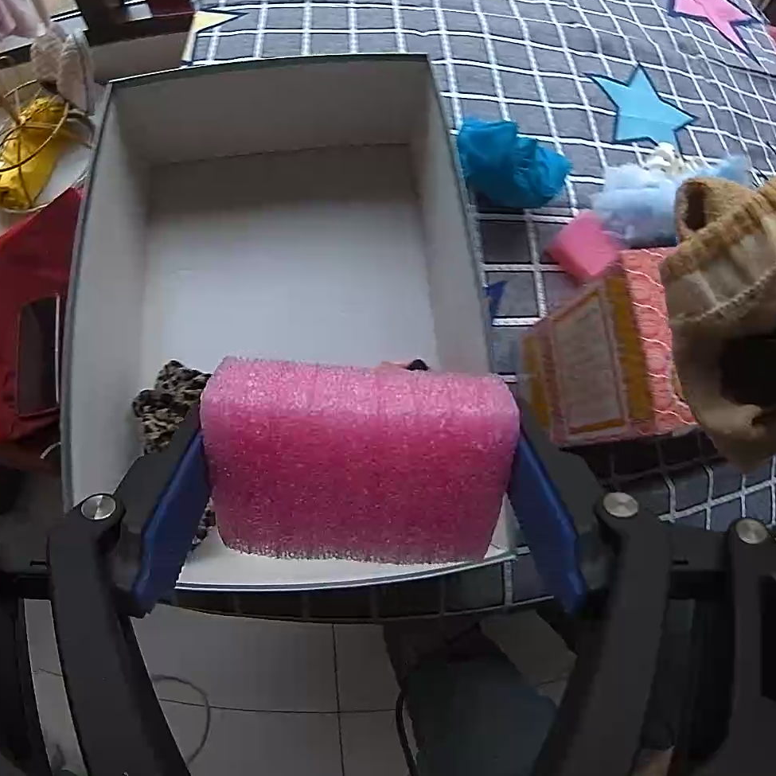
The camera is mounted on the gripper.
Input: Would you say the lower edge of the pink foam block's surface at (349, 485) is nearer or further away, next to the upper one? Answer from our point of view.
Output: further away
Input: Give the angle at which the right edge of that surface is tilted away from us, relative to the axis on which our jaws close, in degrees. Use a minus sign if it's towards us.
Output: -3
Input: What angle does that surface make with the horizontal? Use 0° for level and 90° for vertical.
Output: 32°
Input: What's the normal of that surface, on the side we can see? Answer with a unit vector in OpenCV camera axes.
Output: x=0.02, y=0.41, z=-0.91
